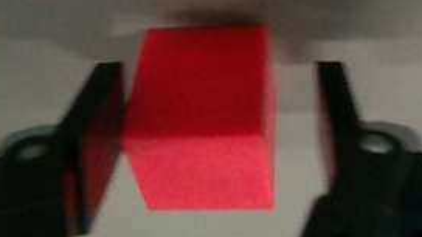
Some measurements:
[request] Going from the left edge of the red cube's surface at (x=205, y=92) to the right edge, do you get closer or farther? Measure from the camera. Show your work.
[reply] Normal (right, down, forward): [-0.14, -0.58, -0.80]
Result: closer
